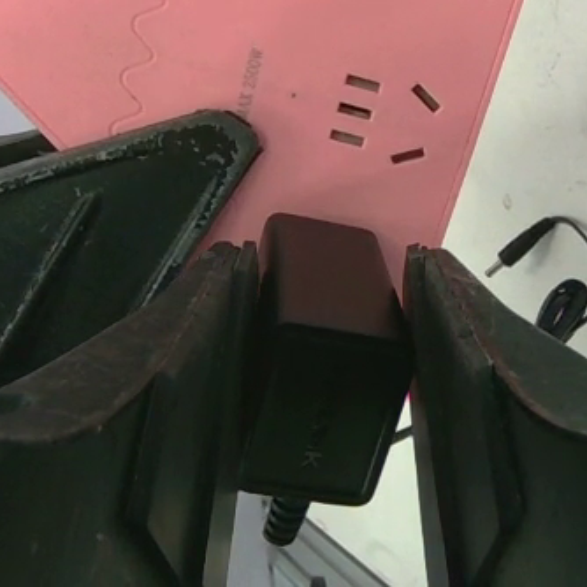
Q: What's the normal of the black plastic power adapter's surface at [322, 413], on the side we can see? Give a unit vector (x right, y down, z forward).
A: (0.01, 0.44, -0.90)
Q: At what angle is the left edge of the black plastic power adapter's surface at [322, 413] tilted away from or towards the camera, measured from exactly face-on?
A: towards by 4°
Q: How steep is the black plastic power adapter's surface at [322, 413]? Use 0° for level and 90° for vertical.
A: 68°
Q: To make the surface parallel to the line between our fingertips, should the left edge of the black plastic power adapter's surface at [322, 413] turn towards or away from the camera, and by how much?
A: turn it away from the camera by 4°
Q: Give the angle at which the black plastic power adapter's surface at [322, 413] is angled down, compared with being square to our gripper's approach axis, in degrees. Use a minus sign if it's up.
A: -34
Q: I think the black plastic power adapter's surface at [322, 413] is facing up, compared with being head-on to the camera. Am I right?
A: no
